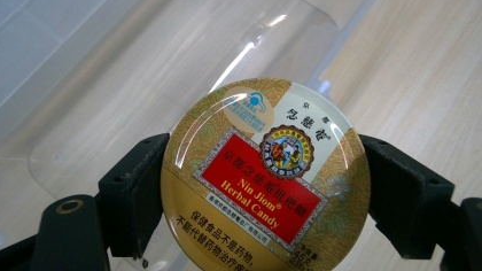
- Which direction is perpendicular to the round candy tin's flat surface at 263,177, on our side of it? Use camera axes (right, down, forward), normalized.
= (0.00, -0.07, -1.00)
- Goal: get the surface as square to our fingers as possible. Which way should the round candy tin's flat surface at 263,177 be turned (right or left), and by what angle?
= Turn it right by 1°.
